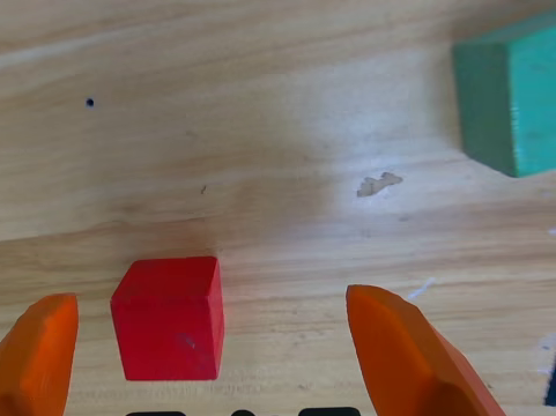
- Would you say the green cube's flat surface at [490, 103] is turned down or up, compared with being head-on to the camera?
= Down
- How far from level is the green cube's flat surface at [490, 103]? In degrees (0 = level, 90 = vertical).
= 90°
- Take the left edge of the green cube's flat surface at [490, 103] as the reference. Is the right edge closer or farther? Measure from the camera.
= Closer
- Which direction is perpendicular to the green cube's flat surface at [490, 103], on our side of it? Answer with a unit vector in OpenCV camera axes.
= (-0.97, 0.25, 0.03)
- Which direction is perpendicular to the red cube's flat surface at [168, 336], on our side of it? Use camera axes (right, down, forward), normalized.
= (0.04, 0.26, -0.96)
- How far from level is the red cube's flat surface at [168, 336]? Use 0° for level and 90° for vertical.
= 2°
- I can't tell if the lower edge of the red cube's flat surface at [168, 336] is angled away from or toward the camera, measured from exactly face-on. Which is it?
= Away from the camera
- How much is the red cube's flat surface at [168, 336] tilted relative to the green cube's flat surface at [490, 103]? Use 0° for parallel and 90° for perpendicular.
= 90°
